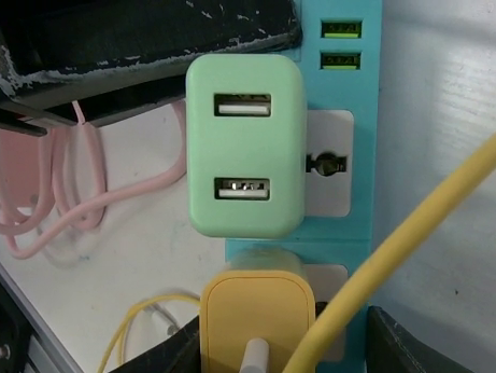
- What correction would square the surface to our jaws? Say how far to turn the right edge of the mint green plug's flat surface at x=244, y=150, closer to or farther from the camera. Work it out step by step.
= Normal (right, down, forward): (-0.09, -0.02, -1.00)
Line between the fingertips: (0.99, -0.01, -0.12)
Result: Turn it closer to the camera by 2°.
